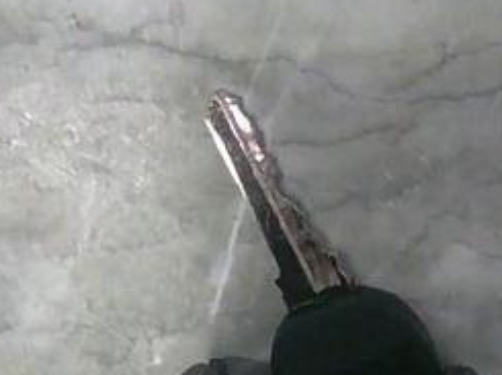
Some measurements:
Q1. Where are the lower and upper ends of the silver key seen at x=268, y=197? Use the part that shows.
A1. x=322, y=298 and x=213, y=93

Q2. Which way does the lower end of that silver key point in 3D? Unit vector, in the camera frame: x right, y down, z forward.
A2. (0.45, 0.85, 0.26)

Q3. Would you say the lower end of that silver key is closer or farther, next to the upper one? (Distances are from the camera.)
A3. farther

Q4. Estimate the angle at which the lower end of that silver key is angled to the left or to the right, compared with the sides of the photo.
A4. right by 28 degrees

